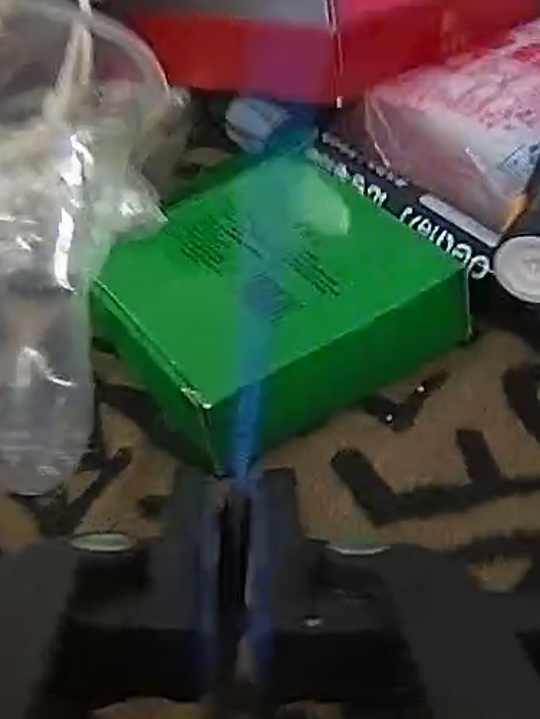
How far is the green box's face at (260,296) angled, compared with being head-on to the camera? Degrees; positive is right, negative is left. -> -7
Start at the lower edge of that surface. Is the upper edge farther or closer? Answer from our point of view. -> Farther
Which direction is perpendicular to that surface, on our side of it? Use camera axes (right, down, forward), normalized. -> x=-0.07, y=-0.72, z=-0.69
